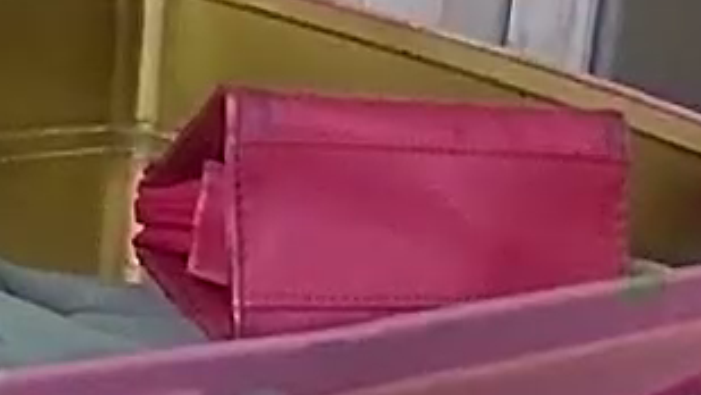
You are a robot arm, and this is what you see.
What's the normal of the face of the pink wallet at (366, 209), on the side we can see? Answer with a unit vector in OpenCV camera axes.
[0.33, -0.06, -0.94]
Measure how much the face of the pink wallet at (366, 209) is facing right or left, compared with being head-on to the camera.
right by 20 degrees
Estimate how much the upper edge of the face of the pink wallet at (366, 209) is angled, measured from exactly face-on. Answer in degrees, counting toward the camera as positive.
-3
